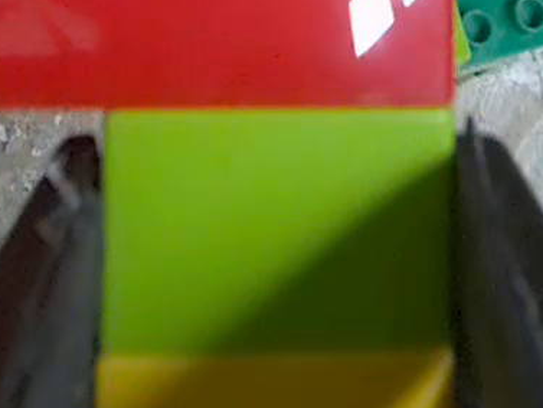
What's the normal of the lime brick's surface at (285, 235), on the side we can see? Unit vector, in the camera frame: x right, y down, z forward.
x=0.00, y=0.43, z=-0.90
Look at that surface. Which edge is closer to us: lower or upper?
Upper
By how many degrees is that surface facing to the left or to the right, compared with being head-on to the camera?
1° right
